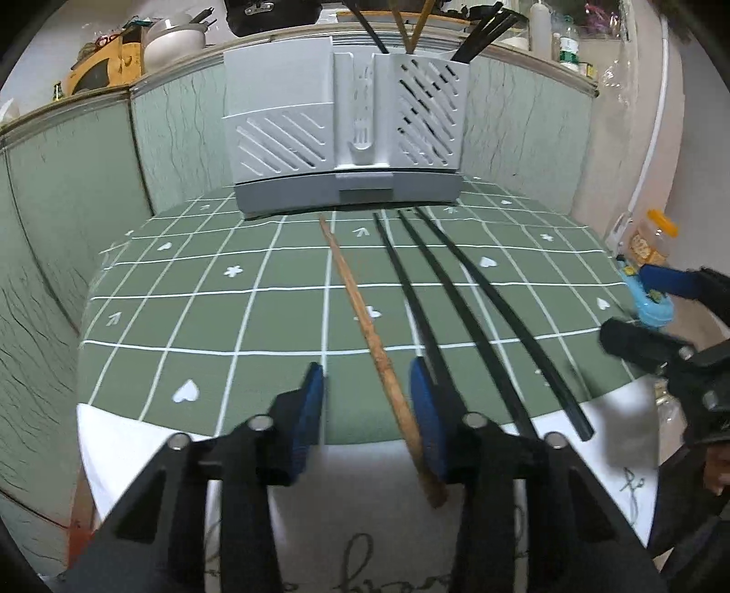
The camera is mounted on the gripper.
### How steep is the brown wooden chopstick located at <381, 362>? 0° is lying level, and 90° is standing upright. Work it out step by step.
Ends: upper <323, 215>; lower <440, 506>
Axis, lower to upper (right, down, forward): [-0.28, -0.64, 0.71]
Up: [0.01, -0.75, -0.66]
Result: 0°

